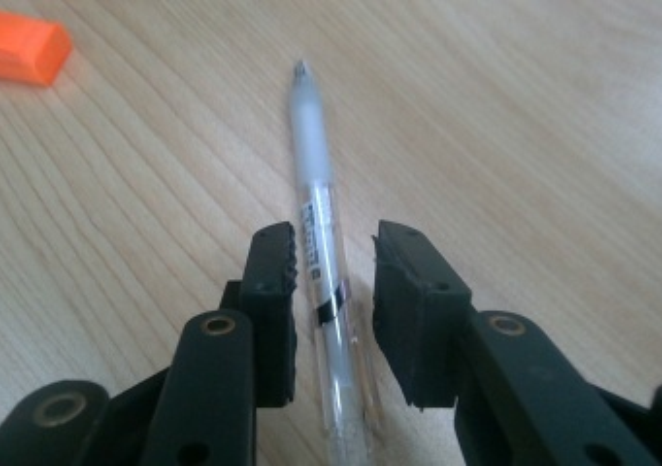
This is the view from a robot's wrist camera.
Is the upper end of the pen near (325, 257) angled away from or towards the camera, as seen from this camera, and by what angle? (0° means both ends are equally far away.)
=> Away from the camera by 24 degrees.
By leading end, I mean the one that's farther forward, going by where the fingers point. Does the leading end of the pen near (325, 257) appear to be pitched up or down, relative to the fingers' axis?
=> Up.
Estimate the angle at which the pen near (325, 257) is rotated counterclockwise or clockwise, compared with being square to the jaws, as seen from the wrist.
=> Counterclockwise by 7 degrees.
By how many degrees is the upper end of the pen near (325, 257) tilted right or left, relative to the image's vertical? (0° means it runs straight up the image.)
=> Left by 7 degrees.
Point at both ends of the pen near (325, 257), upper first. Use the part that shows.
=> (301, 62) and (349, 465)
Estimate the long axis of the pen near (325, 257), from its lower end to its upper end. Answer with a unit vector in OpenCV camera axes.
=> [-0.12, -0.92, 0.38]
